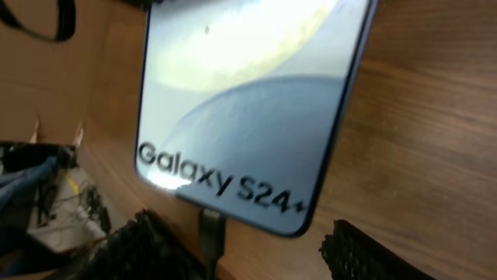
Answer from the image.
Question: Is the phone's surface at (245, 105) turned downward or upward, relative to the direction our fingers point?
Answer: Up.

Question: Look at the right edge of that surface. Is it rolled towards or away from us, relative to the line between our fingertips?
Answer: Towards.

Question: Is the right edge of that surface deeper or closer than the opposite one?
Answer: Closer.

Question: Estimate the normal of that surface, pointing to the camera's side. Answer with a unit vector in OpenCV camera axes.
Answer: x=-0.33, y=0.12, z=-0.94

